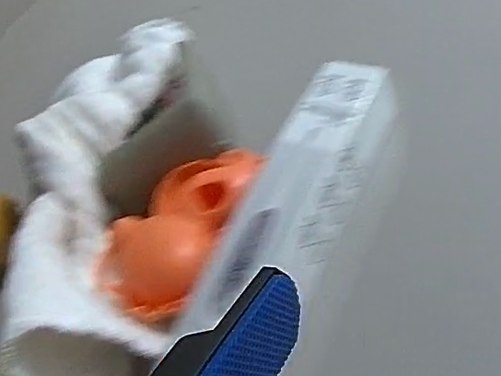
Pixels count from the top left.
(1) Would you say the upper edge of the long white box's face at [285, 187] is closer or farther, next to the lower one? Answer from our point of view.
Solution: farther
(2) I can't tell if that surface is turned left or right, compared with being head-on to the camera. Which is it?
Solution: left
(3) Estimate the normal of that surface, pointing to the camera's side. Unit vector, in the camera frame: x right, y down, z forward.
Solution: (-0.35, -0.57, -0.74)
